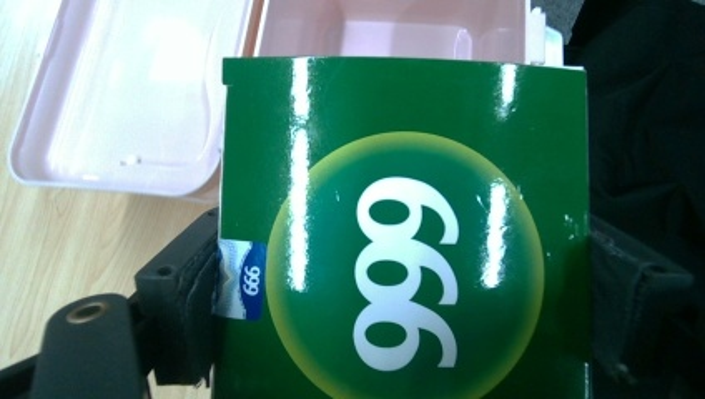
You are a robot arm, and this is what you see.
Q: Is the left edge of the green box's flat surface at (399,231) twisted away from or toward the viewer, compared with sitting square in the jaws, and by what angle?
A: away by 2°
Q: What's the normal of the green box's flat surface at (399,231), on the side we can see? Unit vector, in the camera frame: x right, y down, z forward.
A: x=-0.04, y=-0.05, z=-1.00
